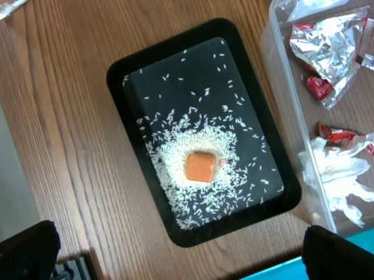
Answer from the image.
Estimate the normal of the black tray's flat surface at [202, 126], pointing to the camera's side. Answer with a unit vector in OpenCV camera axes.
x=-0.05, y=0.02, z=-1.00

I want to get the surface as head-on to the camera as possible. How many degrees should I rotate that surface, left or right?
0°

